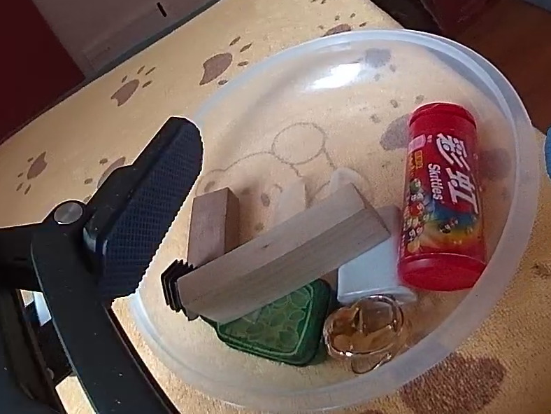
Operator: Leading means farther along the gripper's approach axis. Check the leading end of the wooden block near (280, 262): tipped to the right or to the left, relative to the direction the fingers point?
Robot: To the right.
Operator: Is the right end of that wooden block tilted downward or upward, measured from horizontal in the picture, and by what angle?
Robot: Upward by 29 degrees.
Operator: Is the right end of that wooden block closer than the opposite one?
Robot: Yes.
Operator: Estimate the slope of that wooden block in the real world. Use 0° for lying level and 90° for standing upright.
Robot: 3 degrees.
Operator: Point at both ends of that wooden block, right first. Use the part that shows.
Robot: (373, 207) and (184, 310)
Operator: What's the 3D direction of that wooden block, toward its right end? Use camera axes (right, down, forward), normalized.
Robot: [0.81, -0.51, -0.27]
